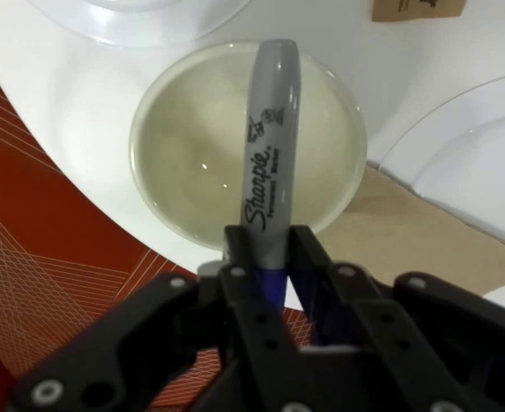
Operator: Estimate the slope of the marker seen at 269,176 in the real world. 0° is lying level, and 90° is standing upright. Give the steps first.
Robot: Ends: upper 273,39; lower 266,306
Axis, lower to upper (right, down, forward): (0.02, -0.99, -0.16)
Up: (0.01, 0.55, -0.84)
Result: 24°
